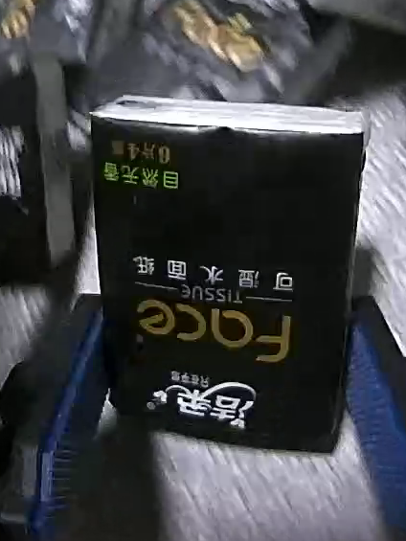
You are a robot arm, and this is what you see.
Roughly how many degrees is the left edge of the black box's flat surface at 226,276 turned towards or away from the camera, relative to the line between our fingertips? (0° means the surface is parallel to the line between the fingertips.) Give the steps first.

Normal (right, down, forward): x=-0.19, y=0.41, z=-0.89
Line between the fingertips: x=1.00, y=0.01, z=-0.03
Result: away by 10 degrees

